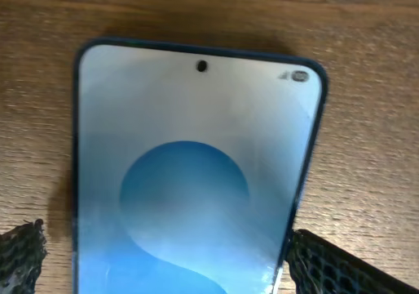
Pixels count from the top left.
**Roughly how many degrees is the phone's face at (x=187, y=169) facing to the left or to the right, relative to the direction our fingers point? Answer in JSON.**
{"direction": "left", "degrees": 1}

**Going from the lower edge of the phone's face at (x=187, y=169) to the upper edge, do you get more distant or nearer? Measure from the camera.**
Nearer

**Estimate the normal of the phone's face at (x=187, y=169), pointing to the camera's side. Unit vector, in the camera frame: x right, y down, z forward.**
(0.12, 0.26, -0.96)

